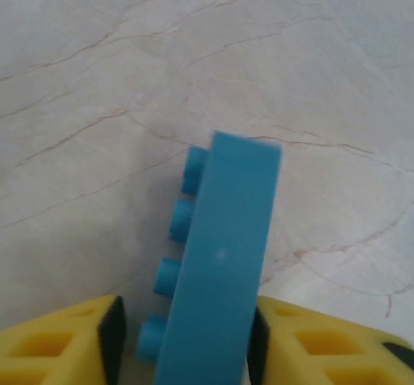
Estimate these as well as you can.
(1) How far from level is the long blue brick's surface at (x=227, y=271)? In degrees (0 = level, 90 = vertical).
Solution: 12 degrees
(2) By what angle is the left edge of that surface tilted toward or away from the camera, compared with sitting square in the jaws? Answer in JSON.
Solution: {"direction": "toward", "degrees": 7}
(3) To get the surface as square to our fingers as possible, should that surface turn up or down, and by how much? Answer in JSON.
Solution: {"turn": "down", "degrees": 36}
